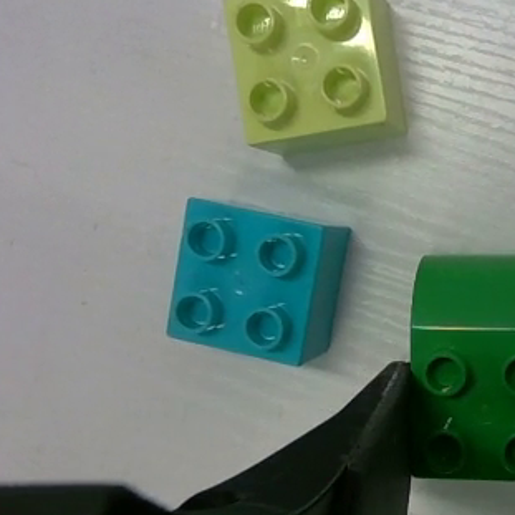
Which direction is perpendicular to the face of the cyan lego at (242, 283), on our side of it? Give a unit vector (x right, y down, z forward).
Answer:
(-0.40, 0.03, -0.92)
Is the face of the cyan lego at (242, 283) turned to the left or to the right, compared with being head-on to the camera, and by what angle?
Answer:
25° left
